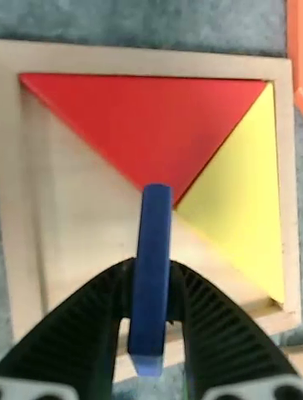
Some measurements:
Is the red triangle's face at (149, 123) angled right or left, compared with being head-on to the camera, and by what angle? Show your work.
Normal (right, down, forward): [0.34, 0.03, -0.94]
Result: right by 20°
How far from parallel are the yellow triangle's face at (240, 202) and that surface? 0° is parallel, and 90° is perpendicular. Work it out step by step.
Normal (right, down, forward): [0.36, 0.04, -0.93]
Other normal: [0.34, 0.03, -0.94]
Result: 1°
